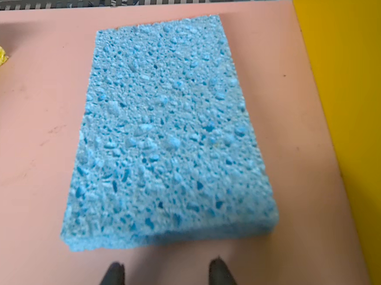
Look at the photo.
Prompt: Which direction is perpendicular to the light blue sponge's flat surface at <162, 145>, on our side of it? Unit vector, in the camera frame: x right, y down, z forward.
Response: x=-0.06, y=-0.58, z=-0.81

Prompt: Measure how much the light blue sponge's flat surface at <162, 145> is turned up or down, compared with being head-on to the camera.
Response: 36 degrees up

